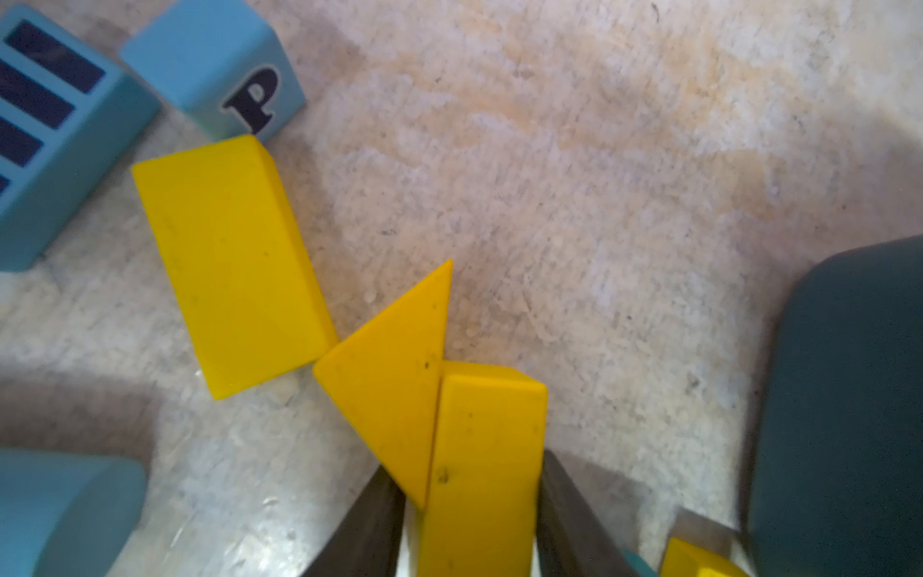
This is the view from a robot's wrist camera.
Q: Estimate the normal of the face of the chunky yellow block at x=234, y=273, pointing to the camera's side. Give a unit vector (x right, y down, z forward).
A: [0.17, -0.07, -0.98]
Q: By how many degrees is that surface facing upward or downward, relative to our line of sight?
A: Up by 7 degrees.
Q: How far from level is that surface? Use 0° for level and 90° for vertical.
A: 1 degree.
